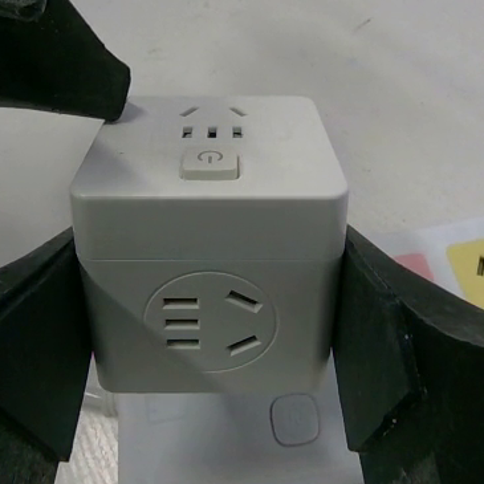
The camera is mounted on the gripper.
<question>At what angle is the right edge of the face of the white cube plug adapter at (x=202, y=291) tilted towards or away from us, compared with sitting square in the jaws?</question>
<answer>0°</answer>
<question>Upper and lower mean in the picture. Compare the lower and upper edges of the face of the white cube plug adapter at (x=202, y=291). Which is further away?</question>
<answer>lower</answer>
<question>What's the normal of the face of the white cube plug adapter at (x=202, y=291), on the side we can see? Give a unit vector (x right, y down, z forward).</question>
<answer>x=0.01, y=0.54, z=-0.84</answer>
